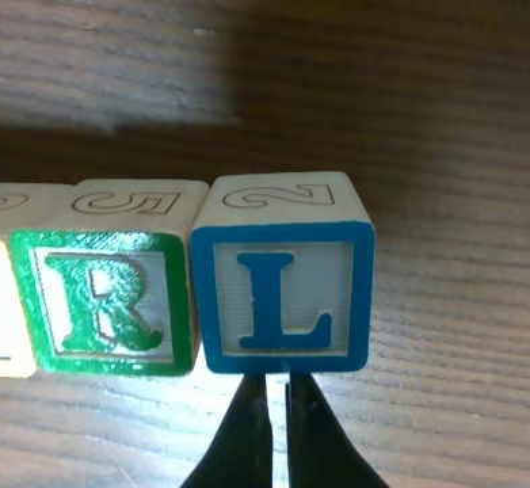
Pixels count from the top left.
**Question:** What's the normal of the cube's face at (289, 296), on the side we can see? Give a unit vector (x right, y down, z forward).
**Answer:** (-0.01, 0.36, -0.93)

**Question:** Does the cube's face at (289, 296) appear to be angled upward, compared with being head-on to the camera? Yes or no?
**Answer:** no

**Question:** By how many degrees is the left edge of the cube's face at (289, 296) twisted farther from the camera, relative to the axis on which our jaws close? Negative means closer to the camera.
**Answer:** 0

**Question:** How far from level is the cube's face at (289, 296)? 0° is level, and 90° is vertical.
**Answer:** 3°

